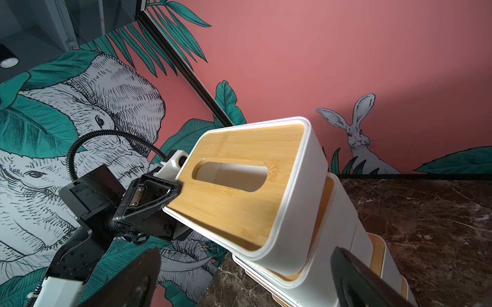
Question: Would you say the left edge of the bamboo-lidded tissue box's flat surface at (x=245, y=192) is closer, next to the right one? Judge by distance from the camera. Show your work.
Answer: Normal (right, down, forward): [-0.56, -0.56, -0.61]
Result: no

